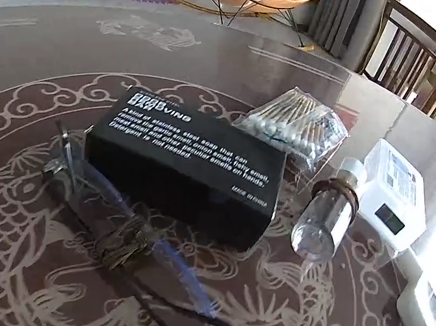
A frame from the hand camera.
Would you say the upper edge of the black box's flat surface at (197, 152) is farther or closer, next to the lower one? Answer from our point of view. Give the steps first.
Normal (right, down, forward): [0.32, -0.69, -0.65]
Result: Farther.
